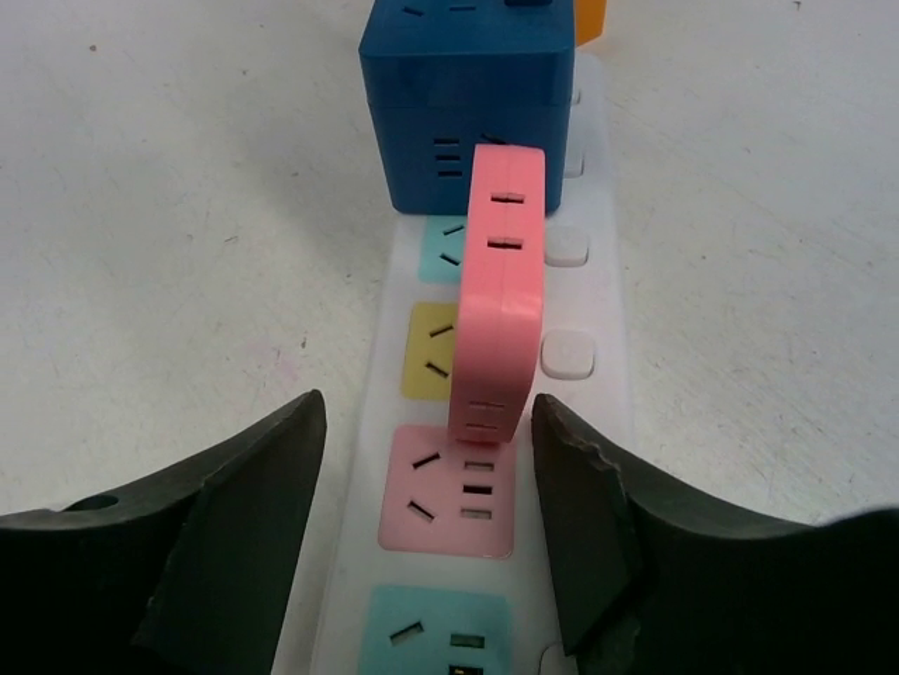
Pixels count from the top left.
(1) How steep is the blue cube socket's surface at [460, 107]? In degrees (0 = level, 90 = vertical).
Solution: 89 deg
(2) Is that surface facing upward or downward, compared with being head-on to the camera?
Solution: down
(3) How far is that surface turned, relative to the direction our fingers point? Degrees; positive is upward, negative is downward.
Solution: -8
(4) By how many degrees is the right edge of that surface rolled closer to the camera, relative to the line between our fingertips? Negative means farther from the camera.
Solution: 5
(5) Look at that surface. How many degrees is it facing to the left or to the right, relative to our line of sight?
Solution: left by 5 deg
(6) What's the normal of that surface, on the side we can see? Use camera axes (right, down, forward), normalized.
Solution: [-0.09, 0.84, -0.53]
